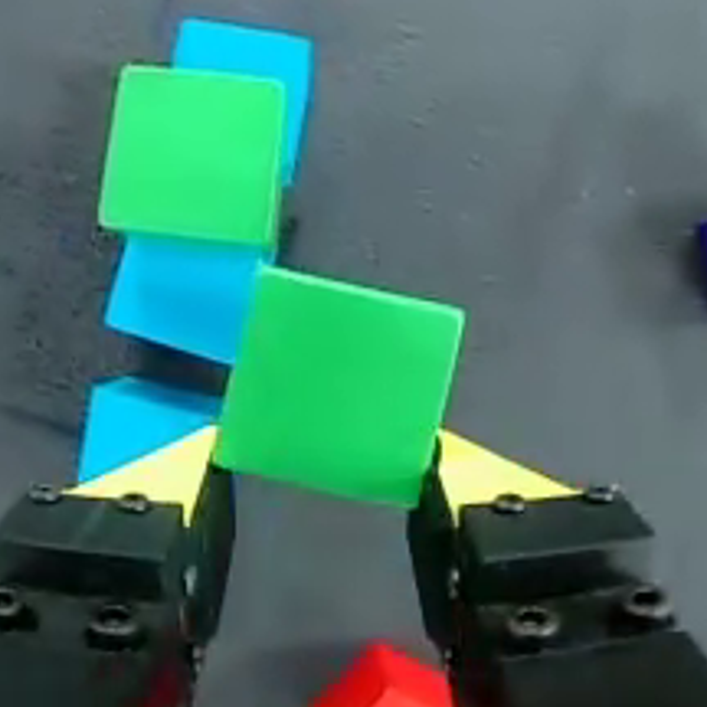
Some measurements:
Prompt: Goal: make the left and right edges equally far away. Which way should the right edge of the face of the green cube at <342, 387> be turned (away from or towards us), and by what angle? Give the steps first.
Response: Normal (right, down, forward): [0.03, 0.09, -1.00]
Result: turn it 1° towards us

